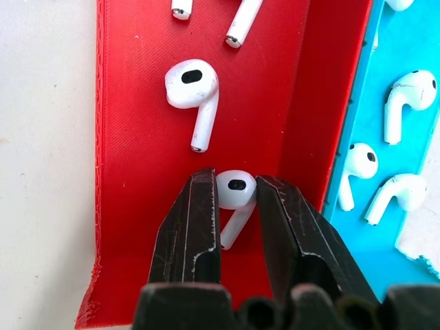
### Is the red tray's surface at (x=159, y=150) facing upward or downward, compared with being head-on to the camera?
Downward

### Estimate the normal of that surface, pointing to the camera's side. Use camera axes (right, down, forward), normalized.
(0.23, 0.28, -0.93)

